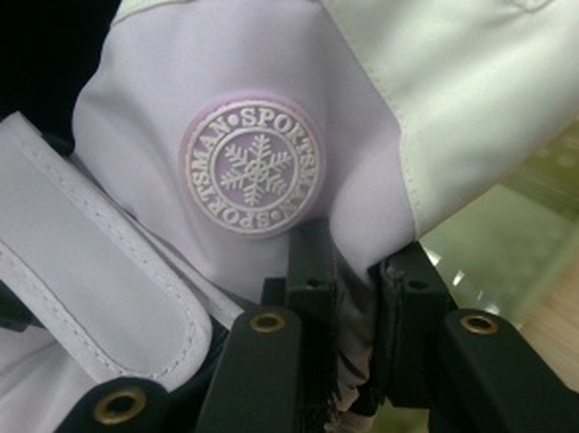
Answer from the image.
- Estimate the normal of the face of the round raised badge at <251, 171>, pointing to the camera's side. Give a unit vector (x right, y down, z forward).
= x=0.11, y=0.35, z=-0.93
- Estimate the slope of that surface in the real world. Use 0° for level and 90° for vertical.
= 58 degrees.
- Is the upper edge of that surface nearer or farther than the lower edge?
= Nearer.
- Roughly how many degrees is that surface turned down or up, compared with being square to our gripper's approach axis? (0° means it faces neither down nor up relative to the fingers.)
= Down by 6 degrees.
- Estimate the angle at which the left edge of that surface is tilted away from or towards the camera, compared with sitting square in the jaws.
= Towards the camera by 8 degrees.
